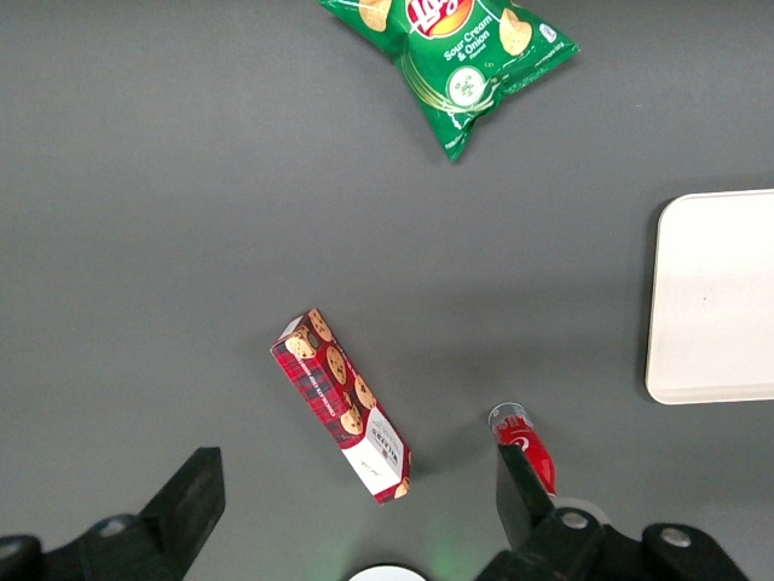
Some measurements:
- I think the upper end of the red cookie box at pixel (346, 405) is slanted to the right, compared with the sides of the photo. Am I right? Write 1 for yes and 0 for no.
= 0
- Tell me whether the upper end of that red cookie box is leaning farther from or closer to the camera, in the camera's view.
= Closer
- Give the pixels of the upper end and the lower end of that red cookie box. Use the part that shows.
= (292, 321) and (404, 494)
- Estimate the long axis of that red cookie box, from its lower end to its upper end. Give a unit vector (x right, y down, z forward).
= [-0.50, -0.85, -0.17]
